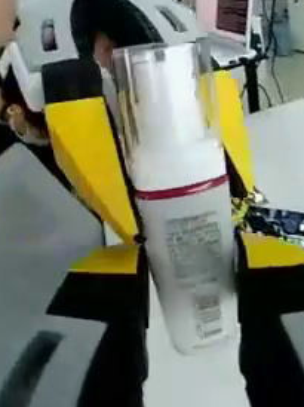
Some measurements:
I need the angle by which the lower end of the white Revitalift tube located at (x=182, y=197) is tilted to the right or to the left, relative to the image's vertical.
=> right by 10 degrees
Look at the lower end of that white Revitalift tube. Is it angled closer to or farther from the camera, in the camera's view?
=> farther
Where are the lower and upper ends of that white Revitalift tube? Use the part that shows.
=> (x=212, y=348) and (x=156, y=43)
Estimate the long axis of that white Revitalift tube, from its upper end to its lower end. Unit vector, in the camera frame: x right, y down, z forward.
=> x=0.18, y=0.92, z=0.35
